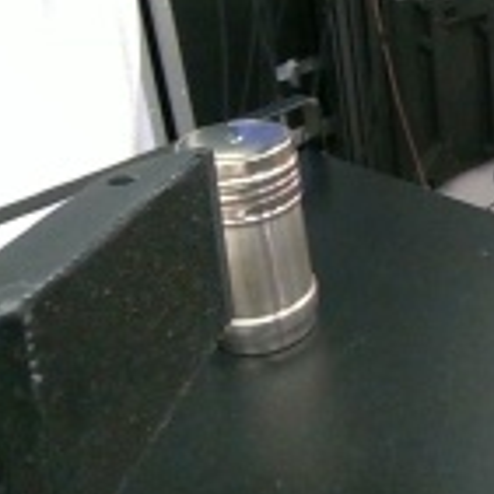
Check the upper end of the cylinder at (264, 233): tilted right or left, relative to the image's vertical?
left
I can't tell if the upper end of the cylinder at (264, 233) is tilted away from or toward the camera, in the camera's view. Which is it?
toward
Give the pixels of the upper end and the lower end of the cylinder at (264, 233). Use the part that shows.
(246, 119) and (282, 350)
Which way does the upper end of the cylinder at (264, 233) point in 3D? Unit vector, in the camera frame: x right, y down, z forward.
x=-0.16, y=-0.87, z=-0.46
